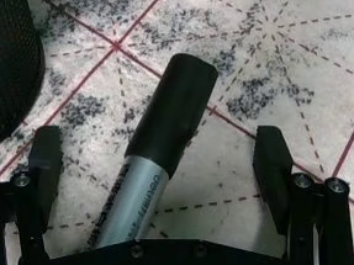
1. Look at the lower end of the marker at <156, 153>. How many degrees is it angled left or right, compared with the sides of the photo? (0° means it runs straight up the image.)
25 degrees left
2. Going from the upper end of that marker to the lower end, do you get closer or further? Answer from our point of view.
Closer
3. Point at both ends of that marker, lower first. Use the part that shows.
<108, 257> and <198, 59>
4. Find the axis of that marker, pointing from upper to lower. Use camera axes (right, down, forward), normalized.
(-0.40, 0.86, -0.32)
